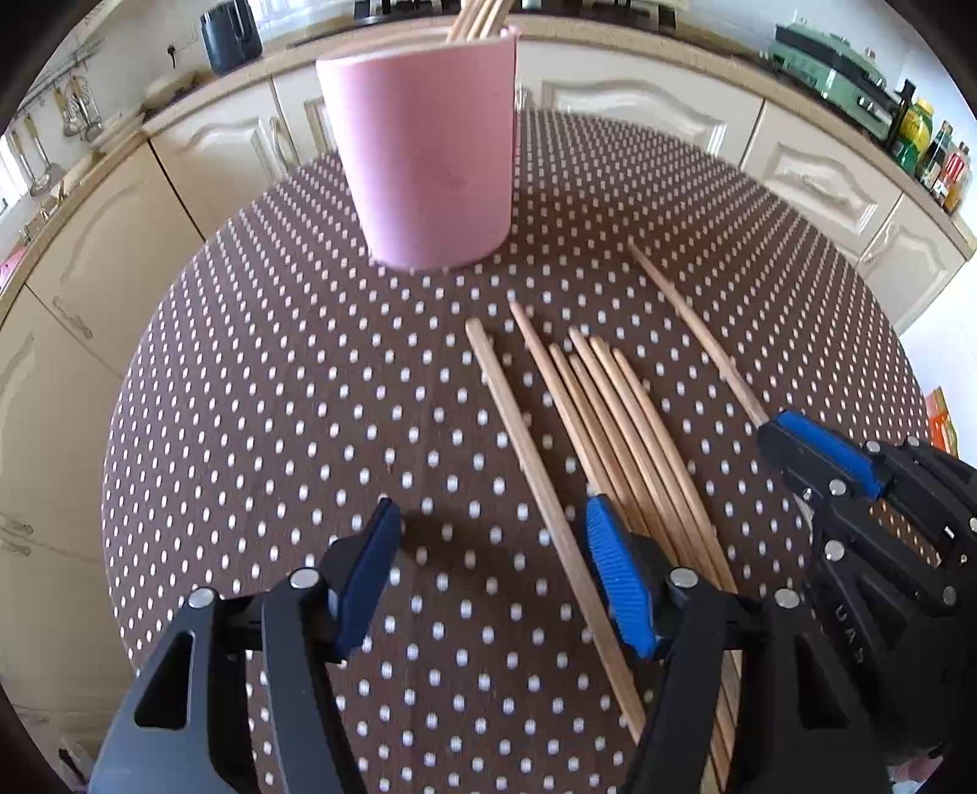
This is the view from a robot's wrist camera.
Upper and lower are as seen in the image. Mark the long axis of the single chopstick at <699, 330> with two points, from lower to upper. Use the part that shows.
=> <762, 425> and <626, 243>
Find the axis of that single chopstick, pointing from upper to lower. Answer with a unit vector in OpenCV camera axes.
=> x=0.37, y=0.82, z=-0.44
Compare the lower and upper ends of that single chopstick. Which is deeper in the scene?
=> the upper end
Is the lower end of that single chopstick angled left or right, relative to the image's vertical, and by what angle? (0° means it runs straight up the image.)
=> right by 37 deg
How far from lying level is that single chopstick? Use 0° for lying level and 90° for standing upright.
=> 0 deg
